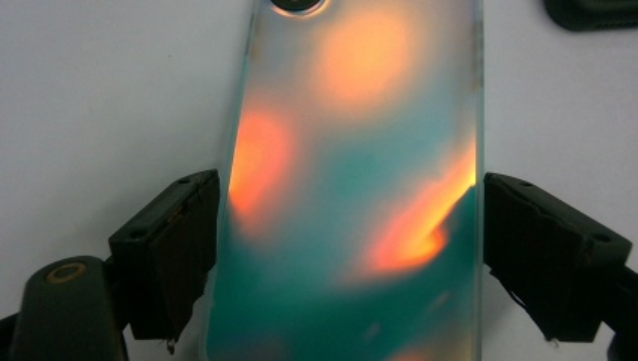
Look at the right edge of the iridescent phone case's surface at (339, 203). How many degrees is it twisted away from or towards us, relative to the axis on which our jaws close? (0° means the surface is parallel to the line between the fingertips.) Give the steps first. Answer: Normal (right, down, forward): (0.00, -0.19, -0.98)
Line between the fingertips: (1.00, 0.00, 0.00)
Result: 0°
